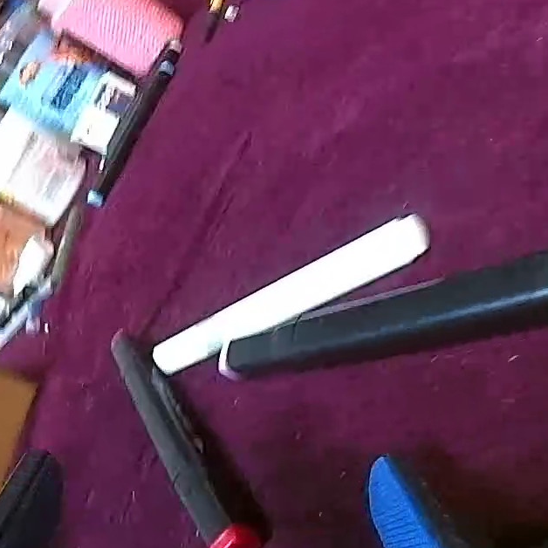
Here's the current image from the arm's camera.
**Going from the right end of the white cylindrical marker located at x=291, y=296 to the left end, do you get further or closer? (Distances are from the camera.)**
Further

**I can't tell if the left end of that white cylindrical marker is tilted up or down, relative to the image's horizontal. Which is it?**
Down

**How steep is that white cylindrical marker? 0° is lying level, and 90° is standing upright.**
1 deg

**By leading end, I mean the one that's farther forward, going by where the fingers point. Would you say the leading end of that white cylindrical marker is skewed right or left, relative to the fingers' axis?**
Left

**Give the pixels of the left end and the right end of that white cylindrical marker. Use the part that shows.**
x=154, y=362 and x=427, y=229

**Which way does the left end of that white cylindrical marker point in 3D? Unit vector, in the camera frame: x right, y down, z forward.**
(-0.70, 0.38, 0.61)

